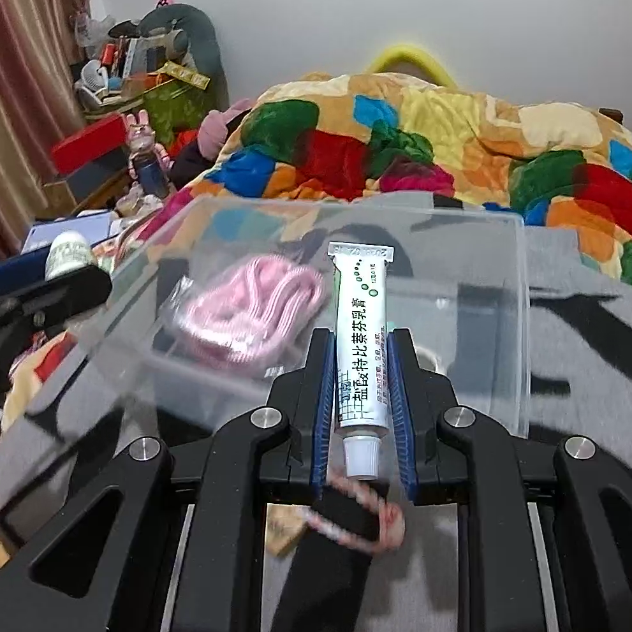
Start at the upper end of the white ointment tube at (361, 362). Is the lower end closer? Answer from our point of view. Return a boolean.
True

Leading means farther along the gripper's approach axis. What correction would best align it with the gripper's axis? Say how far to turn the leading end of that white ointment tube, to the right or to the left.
Turn it to the right by 1 degree.

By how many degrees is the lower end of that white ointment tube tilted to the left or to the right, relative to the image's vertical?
To the right by 1 degree.

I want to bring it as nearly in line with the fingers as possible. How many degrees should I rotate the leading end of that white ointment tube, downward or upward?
Turn it downward by 33 degrees.

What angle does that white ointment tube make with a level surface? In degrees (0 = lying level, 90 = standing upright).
13 degrees.

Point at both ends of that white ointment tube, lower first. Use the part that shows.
(363, 482) and (358, 241)

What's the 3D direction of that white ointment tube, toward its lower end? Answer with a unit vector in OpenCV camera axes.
[-0.05, 0.85, -0.52]

